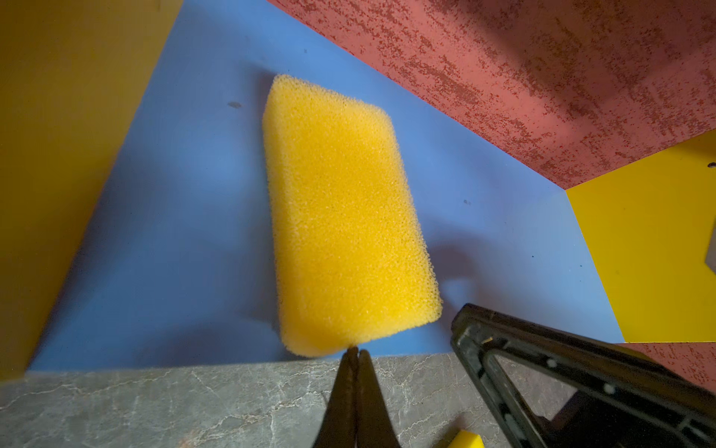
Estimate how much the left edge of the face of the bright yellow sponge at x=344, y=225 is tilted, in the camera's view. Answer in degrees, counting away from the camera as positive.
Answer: -27
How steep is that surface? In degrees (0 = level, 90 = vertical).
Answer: 4 degrees.
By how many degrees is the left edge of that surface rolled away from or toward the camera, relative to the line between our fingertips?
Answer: 27 degrees toward.
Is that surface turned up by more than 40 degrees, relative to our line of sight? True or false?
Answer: False.
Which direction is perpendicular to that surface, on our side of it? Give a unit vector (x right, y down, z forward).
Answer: [0.47, -0.37, -0.80]
